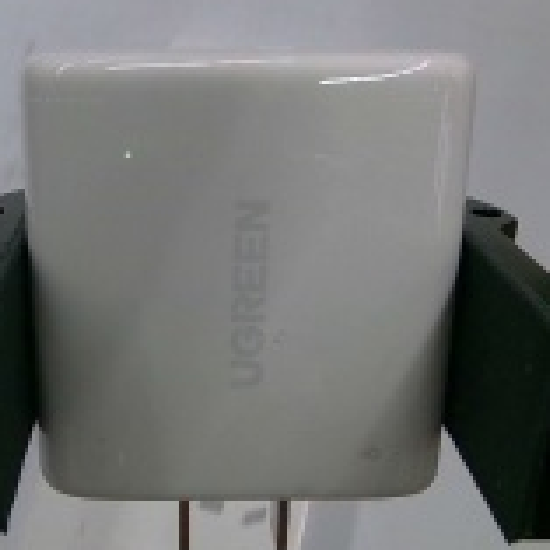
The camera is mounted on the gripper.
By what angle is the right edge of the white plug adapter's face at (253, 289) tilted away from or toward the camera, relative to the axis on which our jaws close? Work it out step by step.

Normal (right, down, forward): (0.12, 0.32, -0.94)
Line between the fingertips: (0.99, 0.00, 0.15)
Result: toward by 1°

